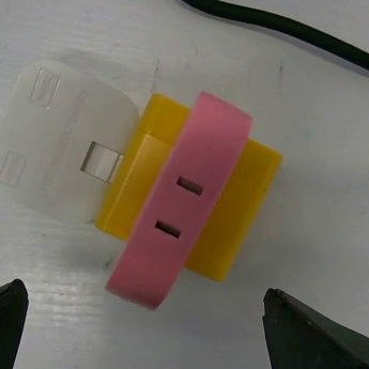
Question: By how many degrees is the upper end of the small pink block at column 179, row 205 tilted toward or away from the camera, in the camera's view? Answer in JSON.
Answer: {"direction": "toward", "degrees": 4}

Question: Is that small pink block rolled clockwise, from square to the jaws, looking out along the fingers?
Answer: yes

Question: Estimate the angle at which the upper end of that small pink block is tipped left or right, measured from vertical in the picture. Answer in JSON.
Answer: {"direction": "right", "degrees": 27}

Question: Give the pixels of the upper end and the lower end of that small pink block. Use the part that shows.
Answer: column 231, row 105 and column 129, row 301

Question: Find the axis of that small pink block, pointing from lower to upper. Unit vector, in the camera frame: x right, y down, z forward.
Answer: x=0.46, y=-0.89, z=-0.01

